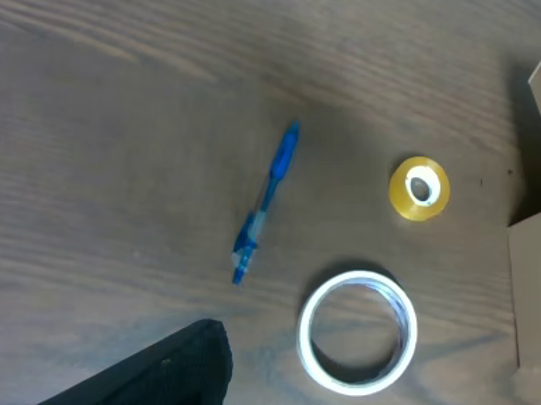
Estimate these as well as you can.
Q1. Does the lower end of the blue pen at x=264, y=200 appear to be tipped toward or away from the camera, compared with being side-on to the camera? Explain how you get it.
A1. Ends: lower x=229, y=282; upper x=298, y=122
Axis, upper to lower (right, down, forward): (-0.35, 0.90, -0.27)
Result: toward

